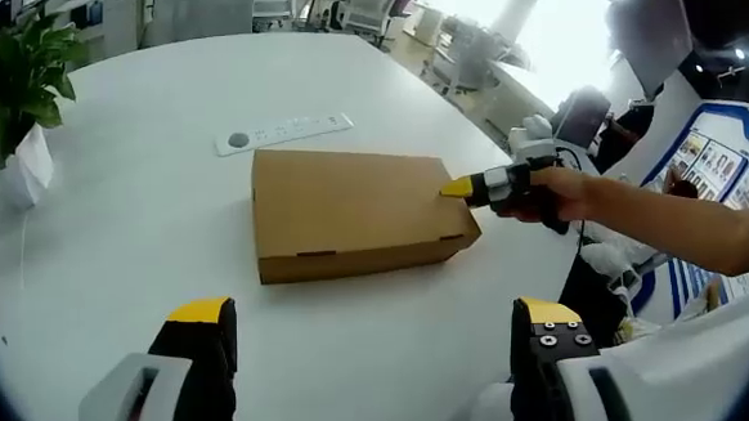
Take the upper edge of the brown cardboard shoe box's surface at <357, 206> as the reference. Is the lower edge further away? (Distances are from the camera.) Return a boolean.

False

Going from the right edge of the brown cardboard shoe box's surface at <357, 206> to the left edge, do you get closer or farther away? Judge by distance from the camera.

Closer.

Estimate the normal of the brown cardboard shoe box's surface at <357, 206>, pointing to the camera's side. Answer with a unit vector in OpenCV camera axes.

[0.32, -0.57, -0.75]

